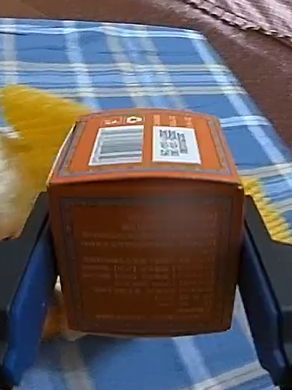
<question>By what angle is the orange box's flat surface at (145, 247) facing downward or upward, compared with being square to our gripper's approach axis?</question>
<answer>4° up</answer>
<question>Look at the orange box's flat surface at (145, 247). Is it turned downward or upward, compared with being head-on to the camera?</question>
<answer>Down</answer>
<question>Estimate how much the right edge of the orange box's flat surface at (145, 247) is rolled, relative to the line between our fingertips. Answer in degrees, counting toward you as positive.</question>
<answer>2</answer>
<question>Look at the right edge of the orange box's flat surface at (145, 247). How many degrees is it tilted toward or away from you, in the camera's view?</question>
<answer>3° toward</answer>
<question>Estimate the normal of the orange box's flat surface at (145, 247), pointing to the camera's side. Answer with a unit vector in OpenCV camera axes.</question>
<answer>[-0.04, 0.42, -0.91]</answer>
